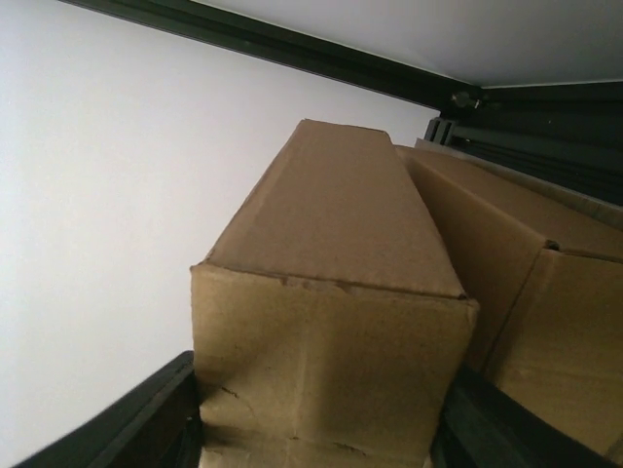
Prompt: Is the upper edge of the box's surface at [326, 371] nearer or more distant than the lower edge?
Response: Nearer.

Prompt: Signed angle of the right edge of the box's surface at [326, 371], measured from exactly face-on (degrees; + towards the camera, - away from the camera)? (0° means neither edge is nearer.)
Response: 4

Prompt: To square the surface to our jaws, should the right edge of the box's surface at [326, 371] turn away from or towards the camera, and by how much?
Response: Turn it 4° away from the camera.

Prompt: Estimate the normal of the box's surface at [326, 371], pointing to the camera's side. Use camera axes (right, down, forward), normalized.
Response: x=-0.08, y=0.41, z=-0.91

